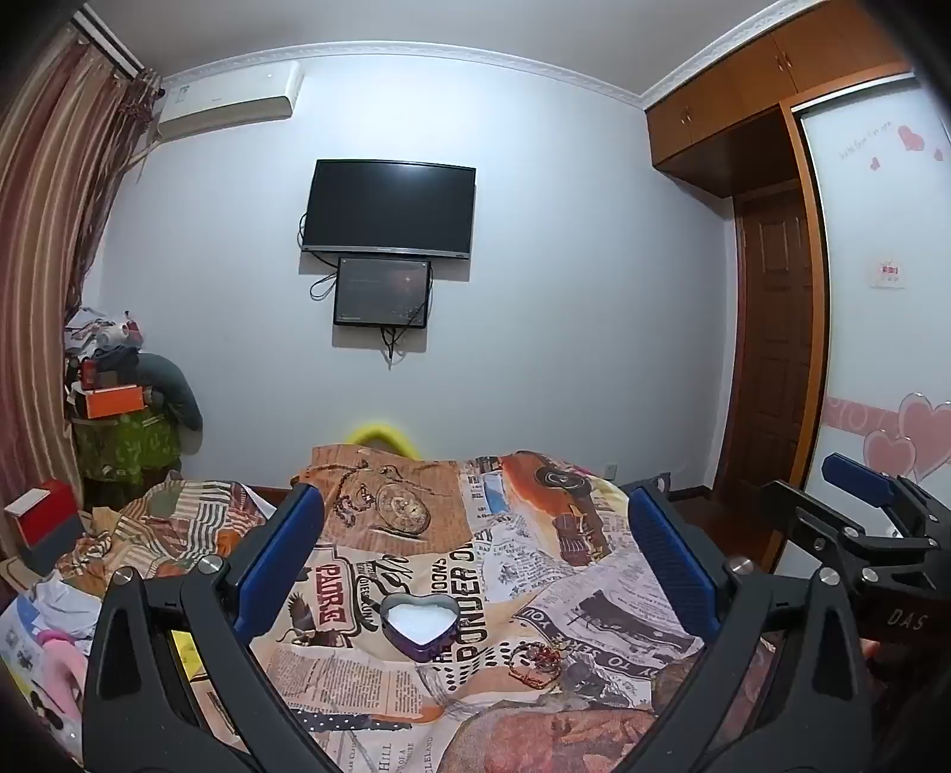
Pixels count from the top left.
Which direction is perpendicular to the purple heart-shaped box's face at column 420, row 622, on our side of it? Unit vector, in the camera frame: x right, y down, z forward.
[0.07, -0.98, -0.16]

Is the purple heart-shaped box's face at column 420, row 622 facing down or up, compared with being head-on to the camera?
Up.

